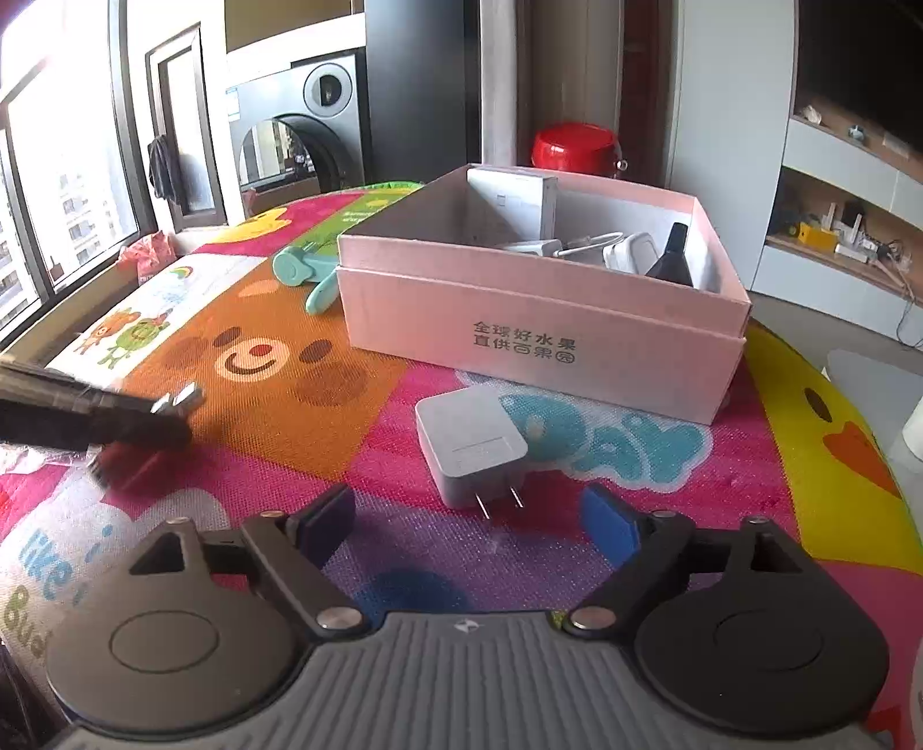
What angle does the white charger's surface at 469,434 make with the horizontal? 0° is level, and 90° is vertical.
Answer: 1 degree
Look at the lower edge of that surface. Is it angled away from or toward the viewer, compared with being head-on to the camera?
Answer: toward
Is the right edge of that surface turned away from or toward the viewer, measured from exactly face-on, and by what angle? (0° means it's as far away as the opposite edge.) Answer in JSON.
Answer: {"direction": "none", "degrees": 0}
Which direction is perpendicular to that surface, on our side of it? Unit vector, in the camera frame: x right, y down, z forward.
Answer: [-0.01, -0.77, -0.64]
